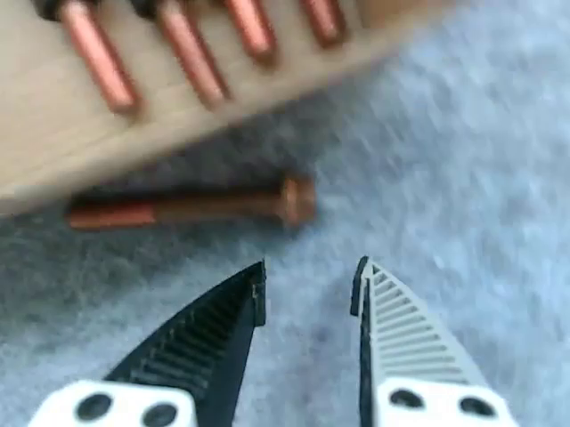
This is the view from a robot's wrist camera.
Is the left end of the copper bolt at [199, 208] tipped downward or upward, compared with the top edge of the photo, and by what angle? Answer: Downward by 5 deg.
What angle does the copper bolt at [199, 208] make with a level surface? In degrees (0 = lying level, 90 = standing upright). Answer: 5 deg.
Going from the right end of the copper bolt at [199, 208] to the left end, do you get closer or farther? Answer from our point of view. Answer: Farther.
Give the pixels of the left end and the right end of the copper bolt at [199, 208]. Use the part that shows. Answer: [67, 220] and [315, 198]
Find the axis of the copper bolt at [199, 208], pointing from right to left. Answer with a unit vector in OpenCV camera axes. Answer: [-0.99, 0.09, 0.09]
